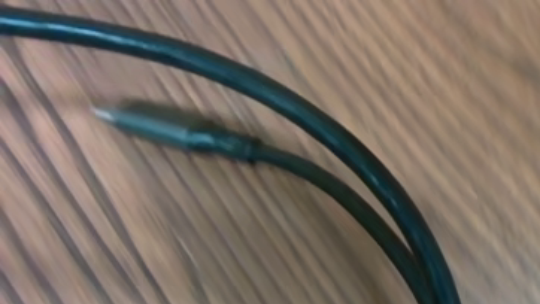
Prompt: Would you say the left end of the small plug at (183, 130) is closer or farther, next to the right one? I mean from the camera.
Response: Farther

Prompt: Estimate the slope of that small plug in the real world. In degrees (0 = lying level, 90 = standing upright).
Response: 7 degrees

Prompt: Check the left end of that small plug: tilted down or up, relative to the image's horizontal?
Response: Up

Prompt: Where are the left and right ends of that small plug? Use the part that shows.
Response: (94, 107) and (259, 149)

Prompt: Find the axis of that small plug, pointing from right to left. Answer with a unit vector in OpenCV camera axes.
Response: (-0.88, -0.20, 0.43)

